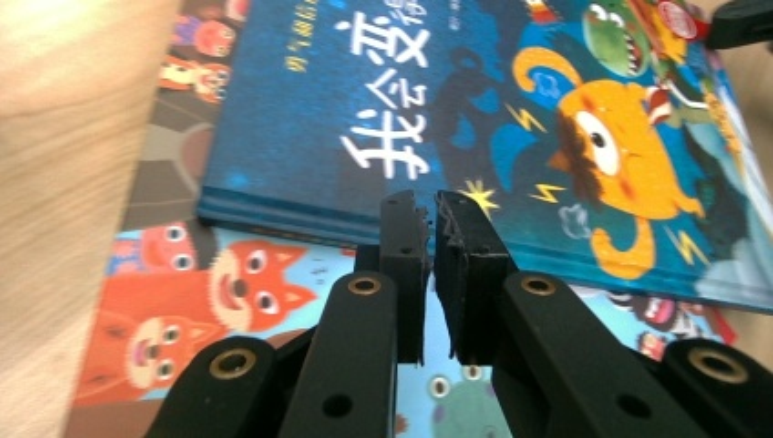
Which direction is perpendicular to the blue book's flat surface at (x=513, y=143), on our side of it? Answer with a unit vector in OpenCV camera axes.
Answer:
[0.30, -0.34, -0.89]
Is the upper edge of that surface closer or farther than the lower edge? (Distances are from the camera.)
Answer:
farther
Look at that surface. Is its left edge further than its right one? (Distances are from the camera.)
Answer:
no
